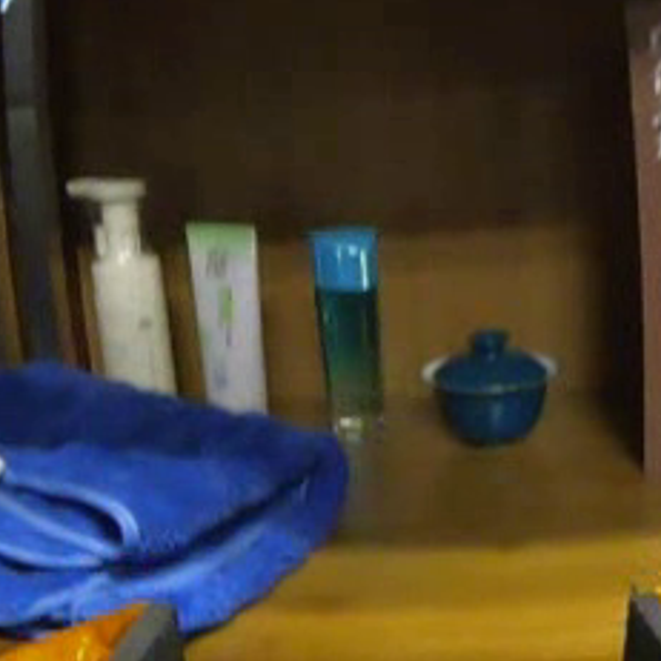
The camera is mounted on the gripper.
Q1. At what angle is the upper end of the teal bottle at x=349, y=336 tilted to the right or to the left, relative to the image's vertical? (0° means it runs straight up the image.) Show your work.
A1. Ends: upper x=339, y=228; lower x=359, y=444
Result: 5 degrees left

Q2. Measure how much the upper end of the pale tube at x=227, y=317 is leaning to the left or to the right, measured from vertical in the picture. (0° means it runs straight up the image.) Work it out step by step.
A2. Ends: upper x=218, y=219; lower x=237, y=415
Result: 6 degrees left

